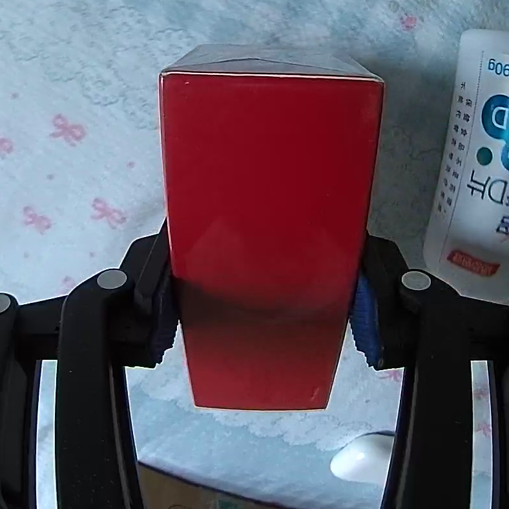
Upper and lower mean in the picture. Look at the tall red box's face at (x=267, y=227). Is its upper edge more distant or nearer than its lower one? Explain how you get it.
Normal (right, down, forward): (-0.02, 0.57, -0.82)
Result: nearer

